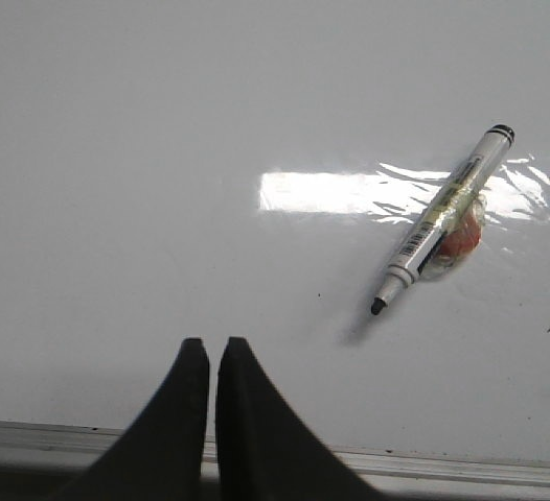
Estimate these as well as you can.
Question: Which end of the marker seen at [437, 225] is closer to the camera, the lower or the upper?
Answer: lower

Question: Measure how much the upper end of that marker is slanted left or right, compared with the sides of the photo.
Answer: right by 36 deg

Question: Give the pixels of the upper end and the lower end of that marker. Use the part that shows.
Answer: [508, 127] and [372, 313]

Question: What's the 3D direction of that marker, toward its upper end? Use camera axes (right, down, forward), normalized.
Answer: (0.60, -0.71, 0.37)

